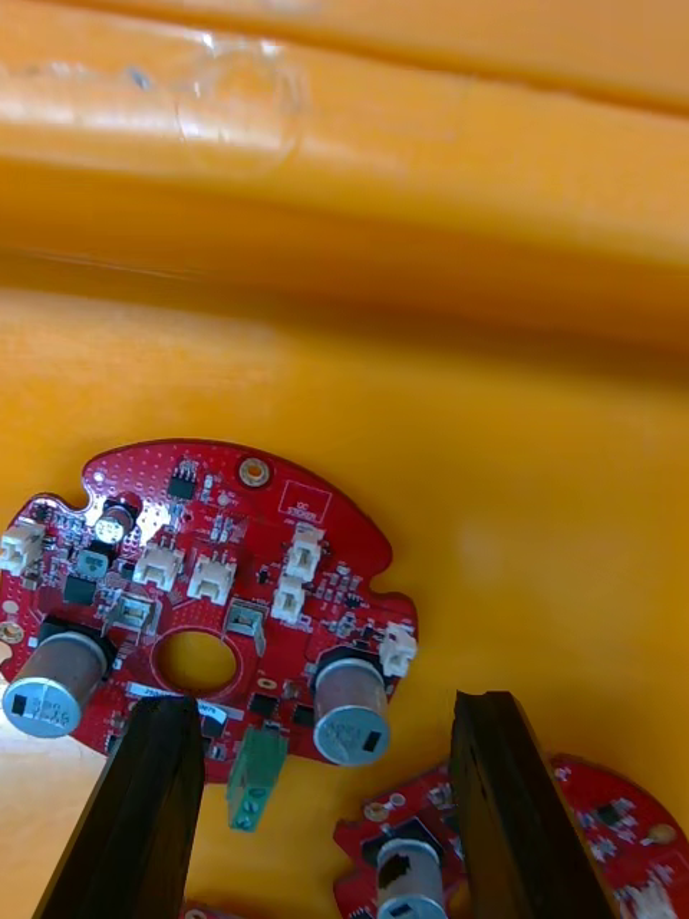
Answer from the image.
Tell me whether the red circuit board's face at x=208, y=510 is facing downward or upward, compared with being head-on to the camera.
Downward
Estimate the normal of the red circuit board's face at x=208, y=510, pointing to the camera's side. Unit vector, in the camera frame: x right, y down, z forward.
(0.06, 0.33, -0.94)
